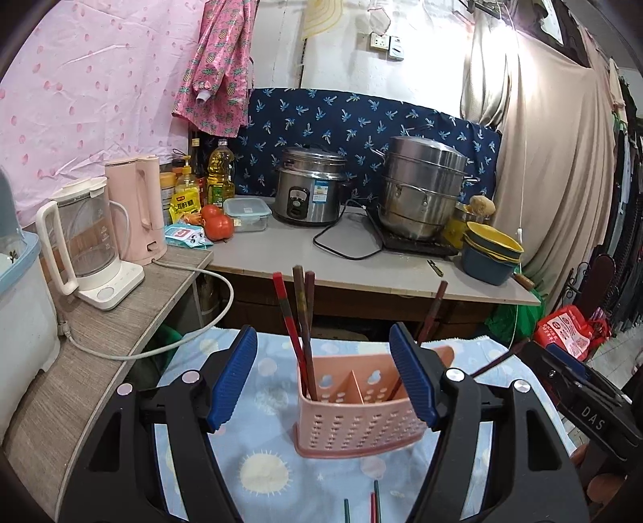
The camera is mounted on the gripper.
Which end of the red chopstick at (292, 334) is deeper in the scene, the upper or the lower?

Lower

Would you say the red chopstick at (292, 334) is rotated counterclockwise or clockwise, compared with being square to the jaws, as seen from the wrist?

CCW

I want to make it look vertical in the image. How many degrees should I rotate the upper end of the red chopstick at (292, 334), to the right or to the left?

Turn it 16° right

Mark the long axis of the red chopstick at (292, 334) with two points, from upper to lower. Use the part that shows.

(276, 272) and (311, 395)

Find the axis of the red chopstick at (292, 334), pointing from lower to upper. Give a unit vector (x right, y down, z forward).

[-0.15, -0.92, -0.36]

